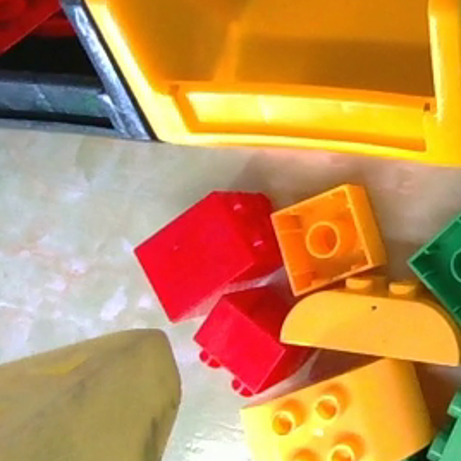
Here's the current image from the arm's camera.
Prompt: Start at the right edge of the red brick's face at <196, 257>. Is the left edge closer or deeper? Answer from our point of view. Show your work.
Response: Normal (right, down, forward): (-0.50, 0.00, -0.87)
Result: Deeper.

